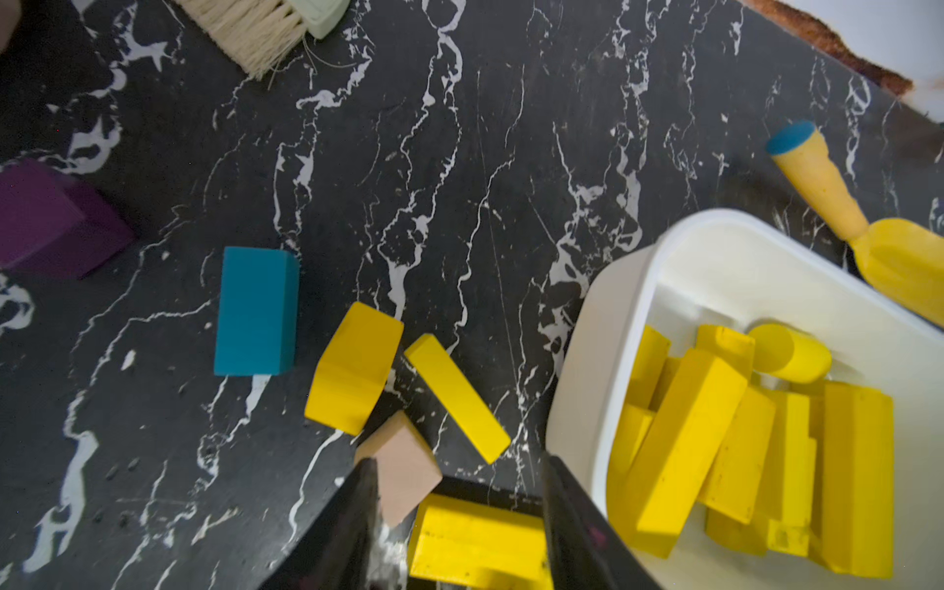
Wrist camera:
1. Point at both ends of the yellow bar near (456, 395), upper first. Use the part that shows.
(416, 340) and (500, 455)
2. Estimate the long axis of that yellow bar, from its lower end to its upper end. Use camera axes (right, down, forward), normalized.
(-0.61, -0.79, -0.09)
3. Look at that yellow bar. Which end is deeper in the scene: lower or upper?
The lower end.
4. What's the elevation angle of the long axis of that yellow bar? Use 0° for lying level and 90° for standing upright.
0°.
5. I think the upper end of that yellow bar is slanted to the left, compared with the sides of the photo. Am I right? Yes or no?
Yes.
